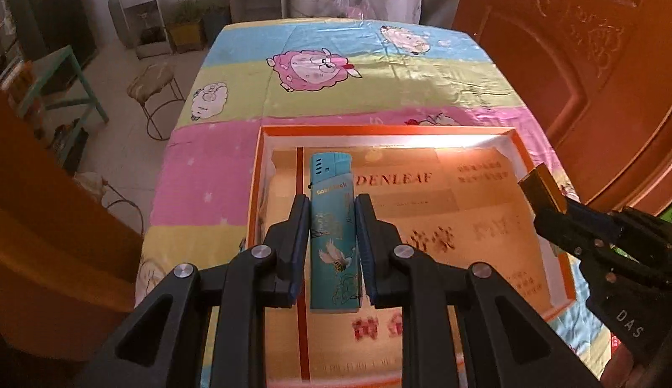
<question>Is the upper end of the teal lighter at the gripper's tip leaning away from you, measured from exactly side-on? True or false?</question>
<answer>True</answer>
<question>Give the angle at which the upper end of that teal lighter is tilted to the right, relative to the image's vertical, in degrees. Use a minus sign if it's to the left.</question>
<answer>-1</answer>
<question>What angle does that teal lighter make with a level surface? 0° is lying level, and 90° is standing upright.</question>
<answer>5°</answer>
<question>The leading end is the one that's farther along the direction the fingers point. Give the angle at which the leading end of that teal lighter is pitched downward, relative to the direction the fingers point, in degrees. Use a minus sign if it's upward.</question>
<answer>-38</answer>
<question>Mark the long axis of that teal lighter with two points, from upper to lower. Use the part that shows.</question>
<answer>column 333, row 152 and column 336, row 312</answer>
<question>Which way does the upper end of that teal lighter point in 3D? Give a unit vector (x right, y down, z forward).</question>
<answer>[-0.02, -0.92, 0.40]</answer>
